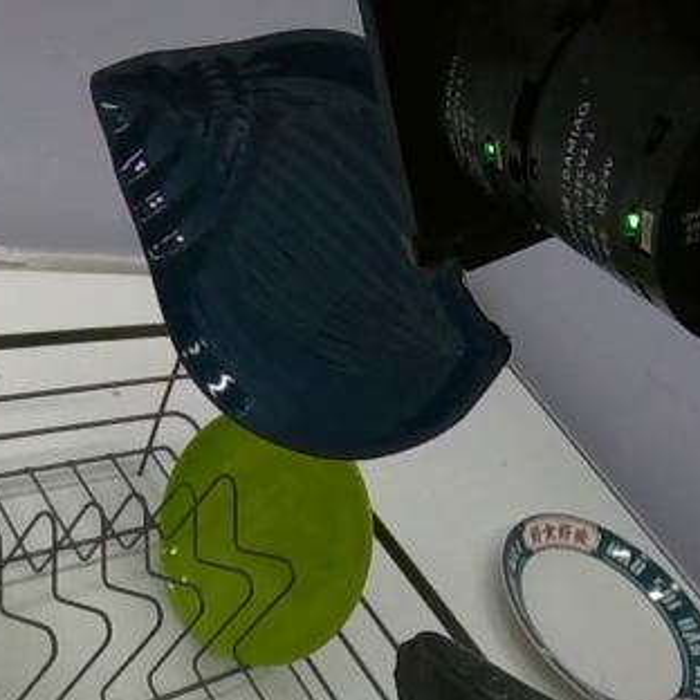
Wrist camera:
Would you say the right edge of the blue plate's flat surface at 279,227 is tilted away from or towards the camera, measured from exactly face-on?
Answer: Towards.
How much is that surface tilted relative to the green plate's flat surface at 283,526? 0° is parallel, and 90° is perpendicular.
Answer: 20°.
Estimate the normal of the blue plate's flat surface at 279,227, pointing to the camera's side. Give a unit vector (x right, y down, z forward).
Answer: (-0.42, 0.14, -0.90)
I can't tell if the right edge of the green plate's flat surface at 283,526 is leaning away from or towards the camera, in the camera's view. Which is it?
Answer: Towards.
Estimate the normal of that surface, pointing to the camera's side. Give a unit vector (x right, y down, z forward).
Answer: (-0.49, -0.20, -0.85)
